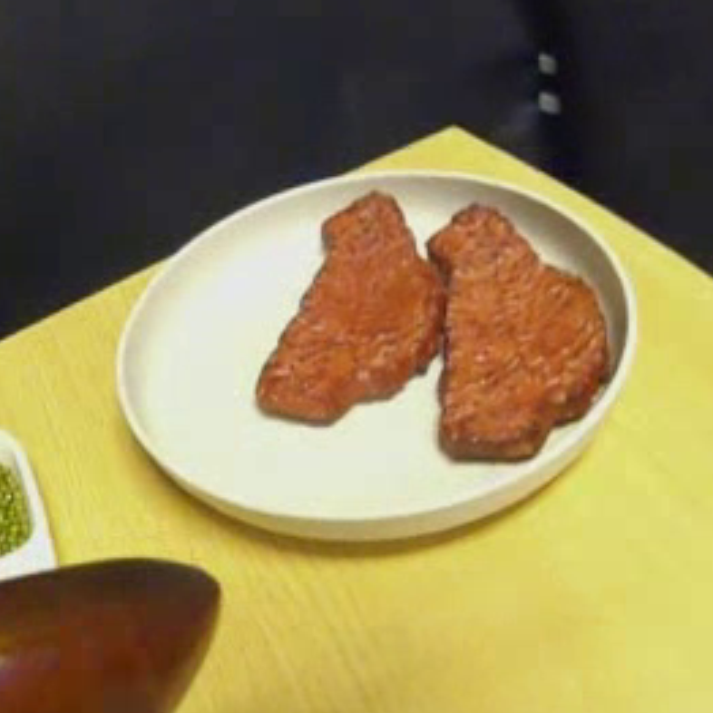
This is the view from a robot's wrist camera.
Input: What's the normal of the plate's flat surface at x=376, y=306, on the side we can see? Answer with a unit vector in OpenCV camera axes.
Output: [-0.25, -0.66, -0.71]
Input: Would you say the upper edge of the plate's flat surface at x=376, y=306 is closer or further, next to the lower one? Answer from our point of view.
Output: Further.
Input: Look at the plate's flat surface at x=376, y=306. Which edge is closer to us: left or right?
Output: Right.
